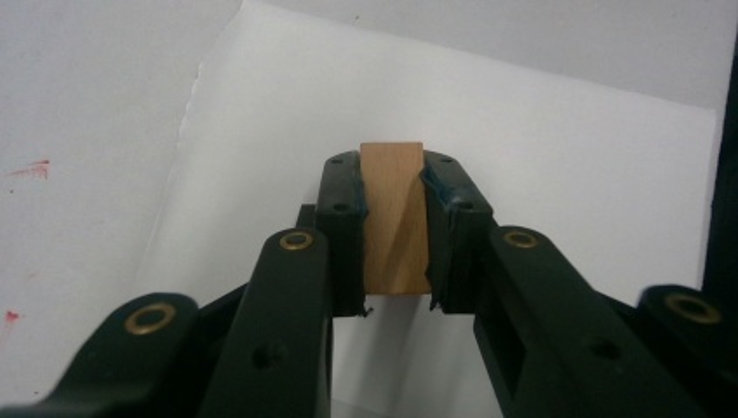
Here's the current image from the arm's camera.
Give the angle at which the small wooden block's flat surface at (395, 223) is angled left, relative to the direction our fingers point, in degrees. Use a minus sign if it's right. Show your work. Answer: Normal (right, down, forward): [-0.02, -0.11, -0.99]
Fingers: [0.00, -0.30, 0.95]
Result: 1
